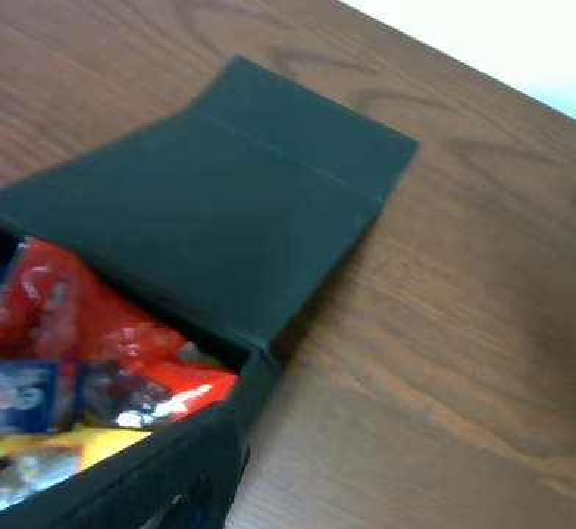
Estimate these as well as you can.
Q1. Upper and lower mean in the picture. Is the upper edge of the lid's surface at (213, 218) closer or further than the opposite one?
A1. Further

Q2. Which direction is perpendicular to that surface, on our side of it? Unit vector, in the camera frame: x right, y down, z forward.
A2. (0.12, -0.68, -0.72)

